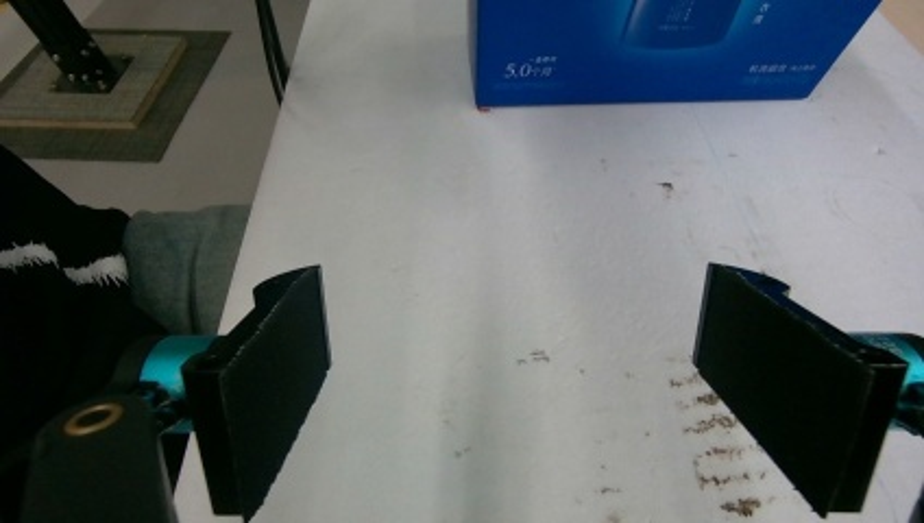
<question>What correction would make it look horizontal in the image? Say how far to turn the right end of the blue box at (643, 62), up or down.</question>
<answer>Turn it down by 1°.</answer>
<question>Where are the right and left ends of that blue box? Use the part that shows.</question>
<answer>(860, 60) and (471, 63)</answer>
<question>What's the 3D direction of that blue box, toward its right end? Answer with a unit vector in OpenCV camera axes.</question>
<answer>x=1.00, y=-0.03, z=0.04</answer>
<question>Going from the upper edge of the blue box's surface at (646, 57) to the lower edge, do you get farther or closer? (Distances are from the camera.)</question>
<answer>Farther.</answer>
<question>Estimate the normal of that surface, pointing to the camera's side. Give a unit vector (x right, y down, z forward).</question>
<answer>x=0.04, y=0.83, z=-0.55</answer>
